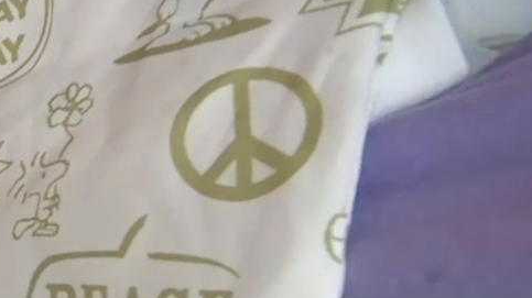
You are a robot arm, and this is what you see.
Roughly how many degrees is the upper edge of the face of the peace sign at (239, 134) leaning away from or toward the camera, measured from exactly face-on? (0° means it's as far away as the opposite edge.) Away from the camera by 28°.
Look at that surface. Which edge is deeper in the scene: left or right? The left edge.
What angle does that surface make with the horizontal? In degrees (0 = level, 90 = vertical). 35°.
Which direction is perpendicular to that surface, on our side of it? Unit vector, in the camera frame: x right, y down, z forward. (-0.27, -0.44, -0.86)
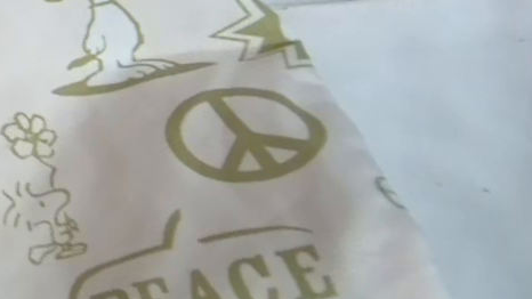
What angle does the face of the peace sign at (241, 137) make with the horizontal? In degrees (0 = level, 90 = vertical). 35°.
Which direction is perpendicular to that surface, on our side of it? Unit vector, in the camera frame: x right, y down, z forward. (-0.12, -0.61, -0.78)
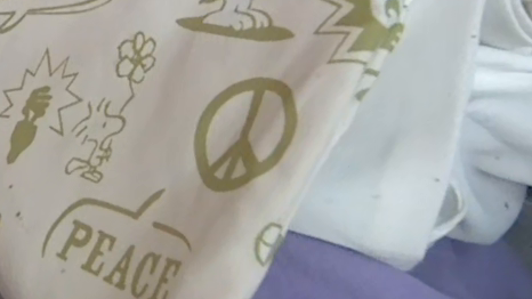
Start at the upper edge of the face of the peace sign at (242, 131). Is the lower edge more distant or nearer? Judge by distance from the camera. Nearer.
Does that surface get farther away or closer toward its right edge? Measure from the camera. Closer.
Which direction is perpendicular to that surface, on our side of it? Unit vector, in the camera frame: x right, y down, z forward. (-0.44, -0.48, -0.76)
